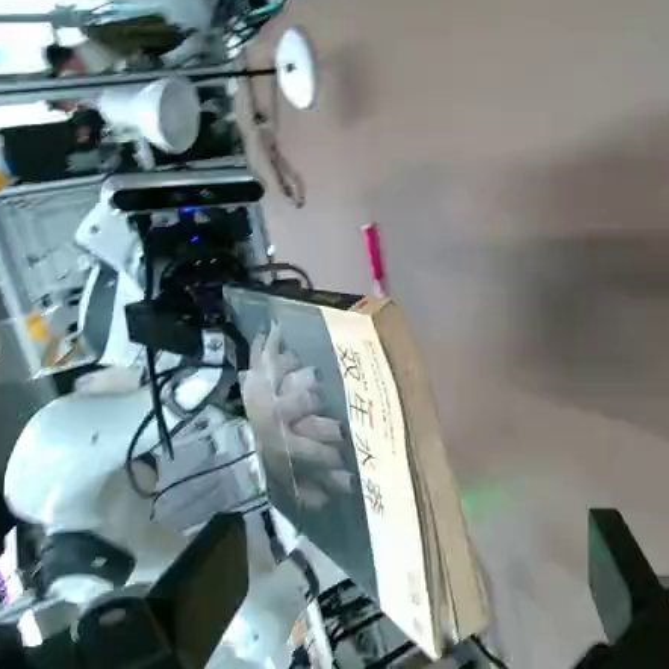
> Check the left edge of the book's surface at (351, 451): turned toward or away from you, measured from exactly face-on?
away
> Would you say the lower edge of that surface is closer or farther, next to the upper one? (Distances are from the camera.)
farther
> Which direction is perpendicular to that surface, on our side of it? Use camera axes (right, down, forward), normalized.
x=-0.90, y=0.19, z=-0.39
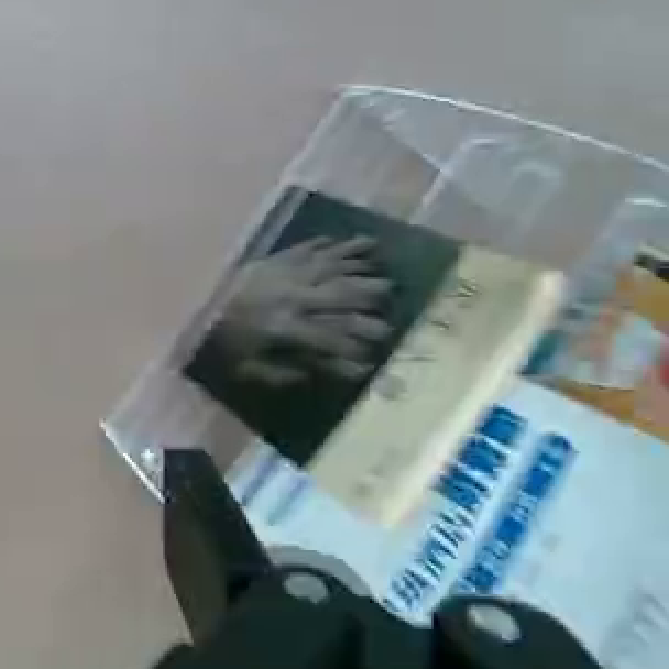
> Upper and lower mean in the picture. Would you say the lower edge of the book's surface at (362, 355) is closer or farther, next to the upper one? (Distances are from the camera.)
closer
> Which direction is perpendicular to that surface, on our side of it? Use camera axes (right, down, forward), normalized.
x=-0.55, y=-0.46, z=-0.70
